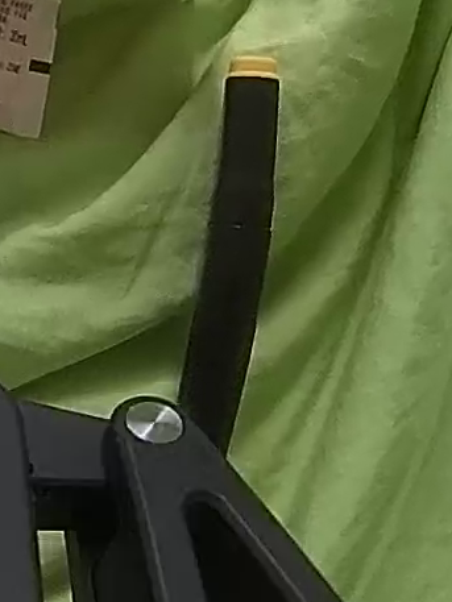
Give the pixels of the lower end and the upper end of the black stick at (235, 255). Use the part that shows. (195, 450) and (252, 57)
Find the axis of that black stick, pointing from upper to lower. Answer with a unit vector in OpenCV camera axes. (-0.13, 0.99, 0.00)
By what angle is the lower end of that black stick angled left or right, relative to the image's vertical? 8° left
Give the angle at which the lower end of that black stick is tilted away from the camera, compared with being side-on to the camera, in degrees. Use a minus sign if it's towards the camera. -3
